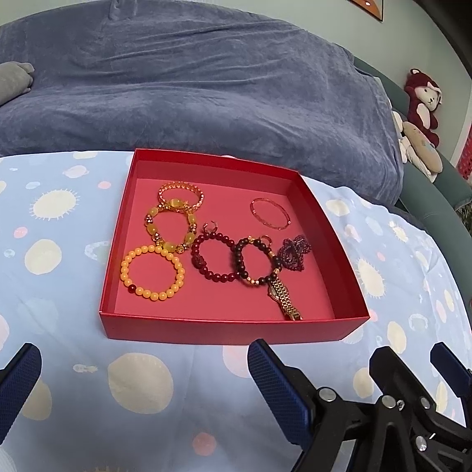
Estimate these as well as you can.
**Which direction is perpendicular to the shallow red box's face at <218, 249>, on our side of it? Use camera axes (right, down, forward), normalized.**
x=0.29, y=-0.69, z=-0.67

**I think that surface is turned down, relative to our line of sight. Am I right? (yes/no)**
No

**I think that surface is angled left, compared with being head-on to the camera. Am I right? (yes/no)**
No

